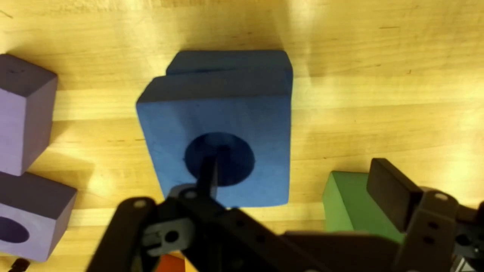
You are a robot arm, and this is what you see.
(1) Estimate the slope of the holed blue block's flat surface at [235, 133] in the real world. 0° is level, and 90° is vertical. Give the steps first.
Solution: Normal (right, down, forward): [-0.02, 0.56, -0.83]
Up: [-0.02, 0.57, -0.82]
Result: 1 degree
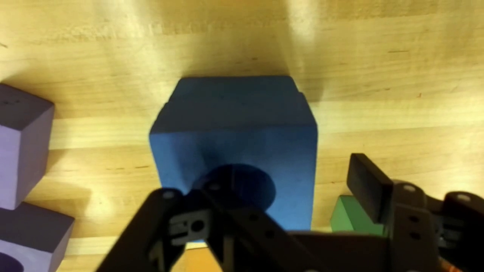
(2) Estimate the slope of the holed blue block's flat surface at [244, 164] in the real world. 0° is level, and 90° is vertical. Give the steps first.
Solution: Normal (right, down, forward): [0.02, 0.47, -0.88]
Up: [0.00, 0.54, -0.84]
Result: 5 degrees
